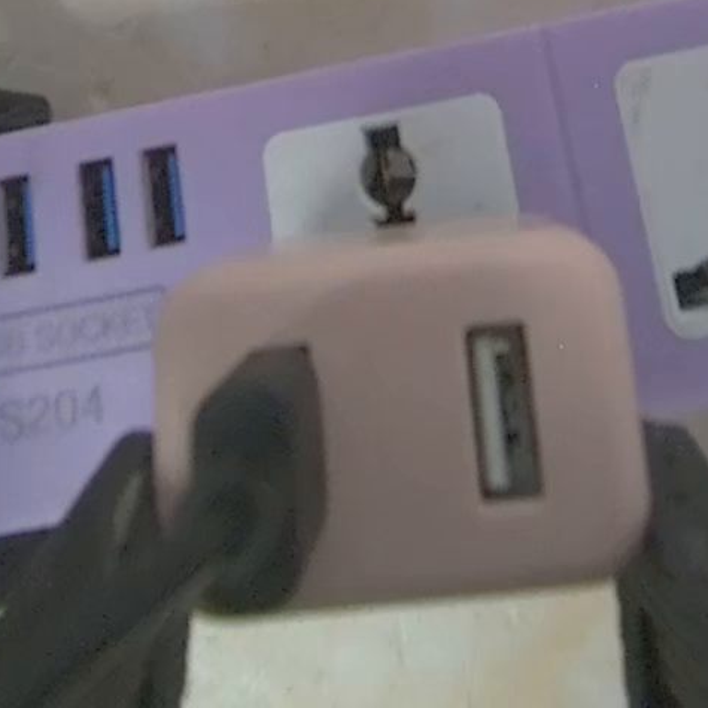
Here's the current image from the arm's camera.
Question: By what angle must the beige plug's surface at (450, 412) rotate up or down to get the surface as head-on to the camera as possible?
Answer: turn it 10 deg up

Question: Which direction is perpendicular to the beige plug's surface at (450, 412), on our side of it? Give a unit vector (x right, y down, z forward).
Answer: (-0.08, 0.12, -0.99)

